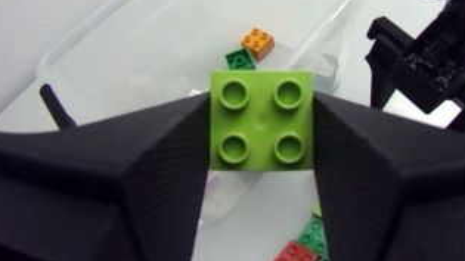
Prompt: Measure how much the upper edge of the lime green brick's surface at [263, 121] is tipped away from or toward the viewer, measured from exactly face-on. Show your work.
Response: Normal (right, down, forward): x=-0.04, y=0.00, z=-1.00
Result: Away by 1 degree

